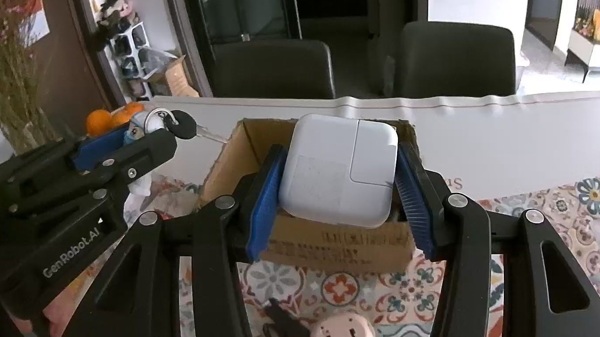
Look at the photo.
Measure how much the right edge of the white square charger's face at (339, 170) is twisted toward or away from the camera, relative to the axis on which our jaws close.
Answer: 1° toward.
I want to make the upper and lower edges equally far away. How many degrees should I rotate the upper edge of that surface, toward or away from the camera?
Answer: Turn it 12° toward the camera.
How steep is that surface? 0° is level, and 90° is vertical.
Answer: 29°.
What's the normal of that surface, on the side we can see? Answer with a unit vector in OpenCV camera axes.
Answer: x=-0.15, y=-0.22, z=-0.96
